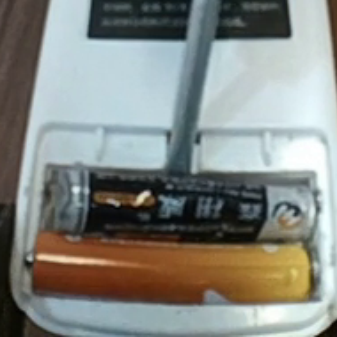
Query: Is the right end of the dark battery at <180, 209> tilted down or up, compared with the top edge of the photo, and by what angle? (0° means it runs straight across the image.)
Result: down by 3 degrees
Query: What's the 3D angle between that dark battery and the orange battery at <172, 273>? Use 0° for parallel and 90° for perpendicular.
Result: 1 degree
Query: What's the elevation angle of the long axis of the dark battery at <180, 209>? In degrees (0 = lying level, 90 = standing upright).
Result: 26 degrees
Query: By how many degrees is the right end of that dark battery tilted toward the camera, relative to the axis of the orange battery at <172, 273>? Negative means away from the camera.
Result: 1
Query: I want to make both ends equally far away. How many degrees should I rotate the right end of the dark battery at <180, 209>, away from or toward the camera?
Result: turn it toward the camera by 4 degrees
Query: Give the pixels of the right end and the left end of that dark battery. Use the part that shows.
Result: <316, 211> and <45, 198>
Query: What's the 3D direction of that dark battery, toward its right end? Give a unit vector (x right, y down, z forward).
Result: x=1.00, y=0.06, z=0.04
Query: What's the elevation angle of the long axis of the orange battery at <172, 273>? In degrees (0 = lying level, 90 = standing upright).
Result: 27 degrees
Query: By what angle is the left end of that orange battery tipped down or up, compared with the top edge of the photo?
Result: up by 2 degrees
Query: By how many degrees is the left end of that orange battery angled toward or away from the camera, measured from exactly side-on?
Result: toward the camera by 4 degrees
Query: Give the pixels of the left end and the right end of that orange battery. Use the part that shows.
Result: <33, 262> and <311, 273>
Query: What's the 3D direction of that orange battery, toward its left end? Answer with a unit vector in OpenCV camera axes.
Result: x=-1.00, y=-0.05, z=-0.05
